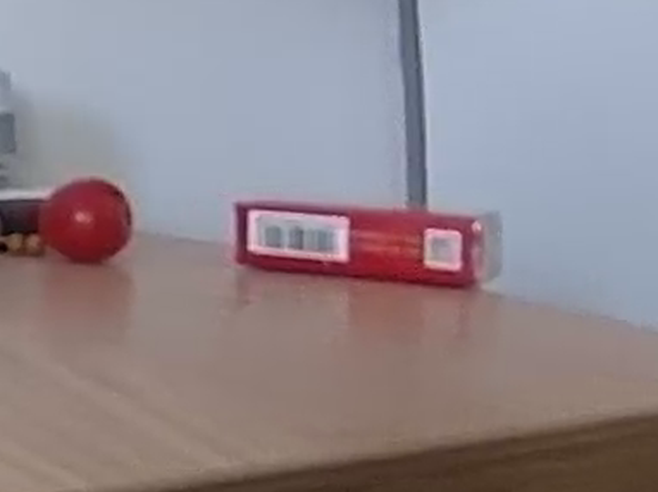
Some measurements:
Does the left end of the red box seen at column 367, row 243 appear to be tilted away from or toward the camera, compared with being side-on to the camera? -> away from the camera
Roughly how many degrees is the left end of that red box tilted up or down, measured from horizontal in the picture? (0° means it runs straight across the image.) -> up by 5 degrees
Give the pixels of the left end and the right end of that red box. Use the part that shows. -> column 235, row 233 and column 498, row 255
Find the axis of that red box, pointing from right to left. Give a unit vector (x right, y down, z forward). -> (-0.95, -0.05, 0.30)
